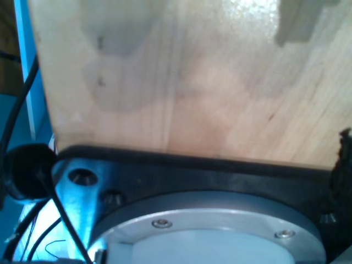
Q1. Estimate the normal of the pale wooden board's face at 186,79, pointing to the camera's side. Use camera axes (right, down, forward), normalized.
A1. (-0.02, 0.71, -0.70)

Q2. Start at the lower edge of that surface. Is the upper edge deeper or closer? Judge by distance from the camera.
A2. closer

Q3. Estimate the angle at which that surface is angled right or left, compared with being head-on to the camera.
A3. 0 deg

